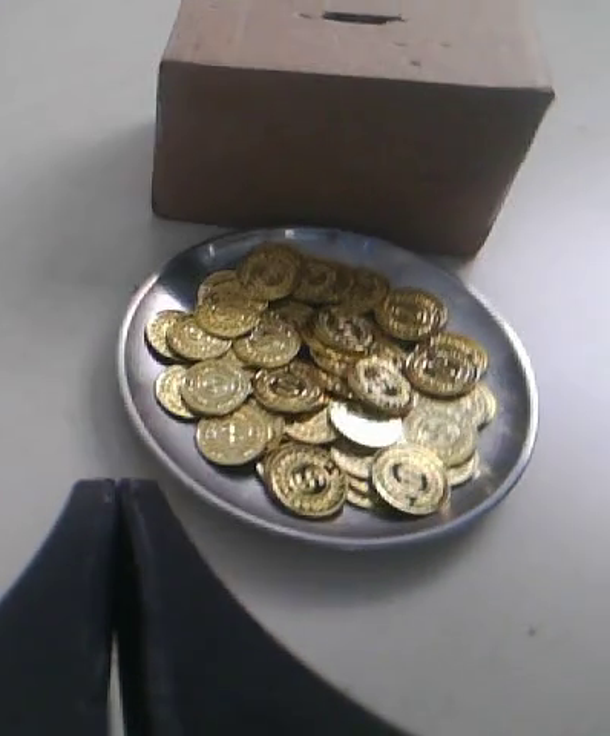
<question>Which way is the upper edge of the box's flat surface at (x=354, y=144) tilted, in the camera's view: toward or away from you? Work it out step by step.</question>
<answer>Normal (right, down, forward): (-0.07, 0.74, -0.66)
Result: toward</answer>
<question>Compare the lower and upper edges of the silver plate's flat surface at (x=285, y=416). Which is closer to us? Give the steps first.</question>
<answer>Normal (right, down, forward): (0.18, -0.63, -0.75)
Result: lower</answer>
